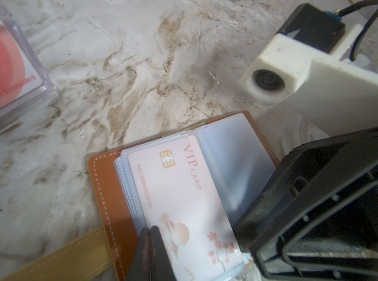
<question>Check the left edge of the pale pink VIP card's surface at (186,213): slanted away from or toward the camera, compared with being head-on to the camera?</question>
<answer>toward the camera</answer>
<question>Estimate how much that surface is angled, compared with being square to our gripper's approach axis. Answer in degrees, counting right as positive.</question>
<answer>14</answer>
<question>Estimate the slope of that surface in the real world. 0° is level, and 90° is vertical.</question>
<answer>4°</answer>
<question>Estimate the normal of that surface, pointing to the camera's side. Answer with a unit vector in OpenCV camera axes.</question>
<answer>[0.41, -0.33, -0.85]</answer>
